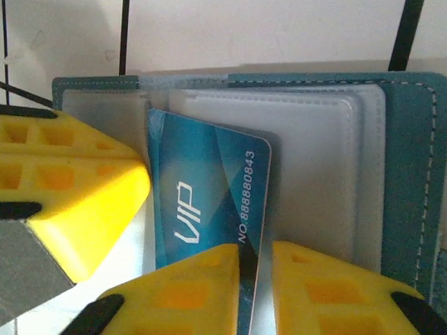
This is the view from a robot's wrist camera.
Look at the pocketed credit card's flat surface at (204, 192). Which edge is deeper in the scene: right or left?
The left edge
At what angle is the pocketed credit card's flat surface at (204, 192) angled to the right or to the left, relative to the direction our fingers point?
To the left by 38 degrees
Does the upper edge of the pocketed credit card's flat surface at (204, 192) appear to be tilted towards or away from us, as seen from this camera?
Towards us
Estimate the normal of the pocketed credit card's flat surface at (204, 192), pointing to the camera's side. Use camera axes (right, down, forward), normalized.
[-0.66, 0.18, -0.73]
